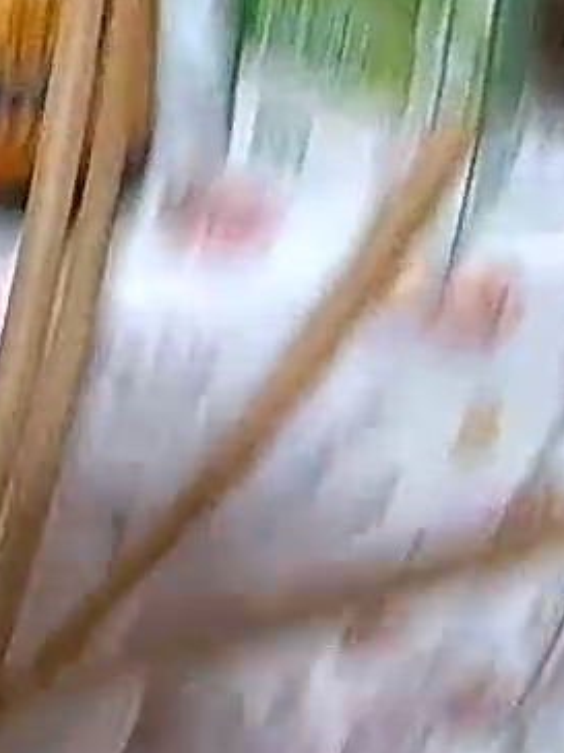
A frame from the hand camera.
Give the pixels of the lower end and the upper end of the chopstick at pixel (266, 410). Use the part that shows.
(36, 669) and (465, 127)

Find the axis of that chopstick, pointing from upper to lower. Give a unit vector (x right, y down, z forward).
x=-0.64, y=0.76, z=0.11

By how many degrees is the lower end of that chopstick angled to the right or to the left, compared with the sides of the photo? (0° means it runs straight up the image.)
Left by 38 deg

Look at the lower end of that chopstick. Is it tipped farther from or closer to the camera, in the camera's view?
Farther

